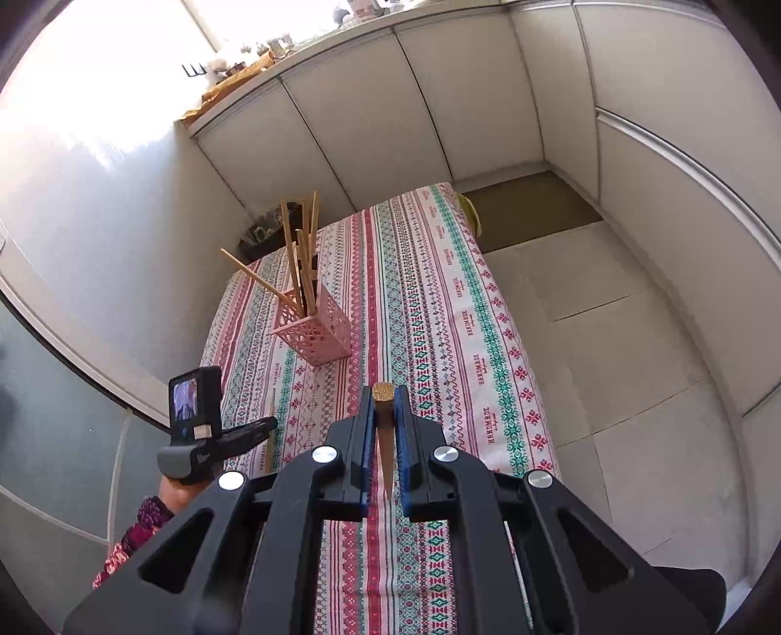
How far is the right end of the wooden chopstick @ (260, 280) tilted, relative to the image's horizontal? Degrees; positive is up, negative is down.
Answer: -37
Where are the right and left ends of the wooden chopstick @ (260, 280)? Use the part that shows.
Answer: (300, 310) and (220, 249)
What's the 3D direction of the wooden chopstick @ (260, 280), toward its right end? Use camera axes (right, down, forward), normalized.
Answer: (0.79, 0.59, 0.18)
